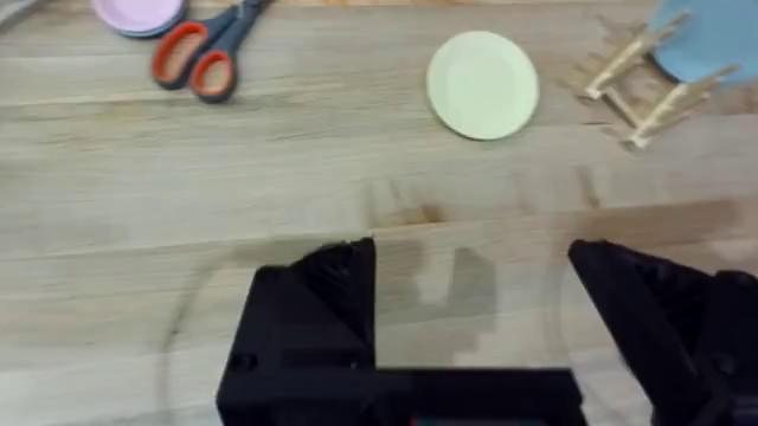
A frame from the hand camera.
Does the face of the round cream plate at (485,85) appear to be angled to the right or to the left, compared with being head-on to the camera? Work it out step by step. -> Normal (right, down, forward): (0.10, -0.14, -0.99)
Result: Right
